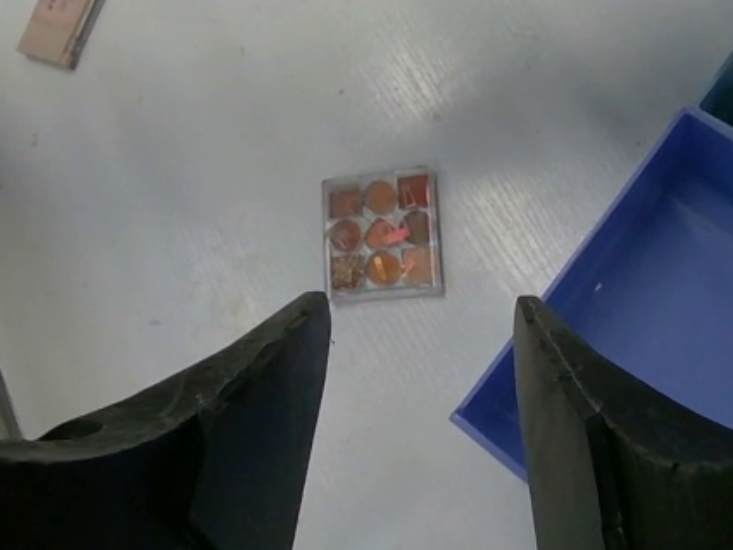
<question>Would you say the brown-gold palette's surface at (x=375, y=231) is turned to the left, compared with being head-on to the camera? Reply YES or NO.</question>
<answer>YES</answer>
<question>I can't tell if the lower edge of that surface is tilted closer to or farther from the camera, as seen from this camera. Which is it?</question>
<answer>closer</answer>
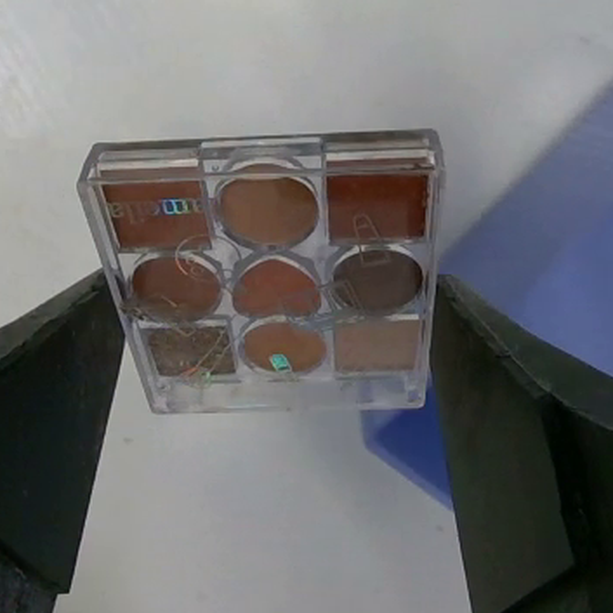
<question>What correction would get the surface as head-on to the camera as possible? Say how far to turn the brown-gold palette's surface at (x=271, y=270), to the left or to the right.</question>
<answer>turn it 4° right</answer>
